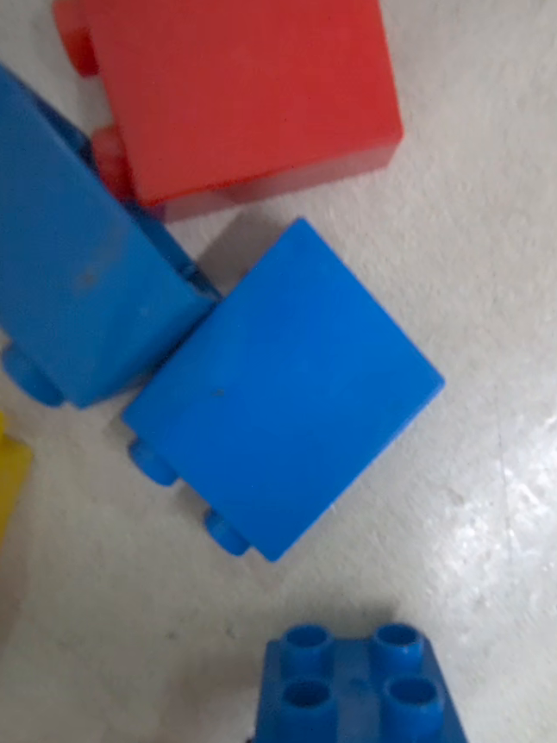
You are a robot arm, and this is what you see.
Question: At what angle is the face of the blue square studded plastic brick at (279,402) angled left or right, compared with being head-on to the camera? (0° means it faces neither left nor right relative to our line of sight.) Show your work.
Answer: Normal (right, down, forward): x=-0.07, y=0.06, z=-1.00
Result: 4° left.

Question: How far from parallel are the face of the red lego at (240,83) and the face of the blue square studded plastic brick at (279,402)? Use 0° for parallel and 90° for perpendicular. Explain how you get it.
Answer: Normal (right, down, forward): x=-0.07, y=0.05, z=-1.00
Other normal: x=-0.07, y=0.06, z=-1.00
Result: 1°.

